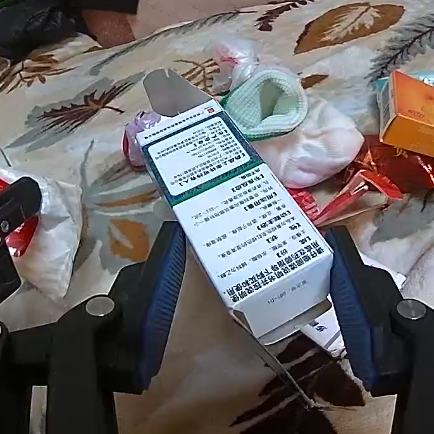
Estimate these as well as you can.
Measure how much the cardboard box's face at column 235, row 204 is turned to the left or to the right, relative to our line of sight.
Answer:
3° left
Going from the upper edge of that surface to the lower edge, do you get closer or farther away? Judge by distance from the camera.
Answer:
Closer
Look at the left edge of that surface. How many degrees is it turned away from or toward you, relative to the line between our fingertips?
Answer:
1° away
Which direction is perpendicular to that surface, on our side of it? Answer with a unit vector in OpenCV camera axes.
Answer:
(-0.09, -0.49, -0.87)
